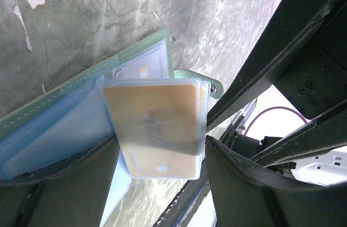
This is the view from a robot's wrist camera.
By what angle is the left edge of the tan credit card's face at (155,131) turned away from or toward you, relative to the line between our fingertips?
away by 6 degrees
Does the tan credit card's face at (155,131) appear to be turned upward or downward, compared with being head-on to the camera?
down
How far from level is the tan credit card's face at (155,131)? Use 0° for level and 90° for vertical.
63 degrees
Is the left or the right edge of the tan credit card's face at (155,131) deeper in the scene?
left
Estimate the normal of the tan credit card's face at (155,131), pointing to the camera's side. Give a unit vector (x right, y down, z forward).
x=-0.09, y=0.60, z=-0.80
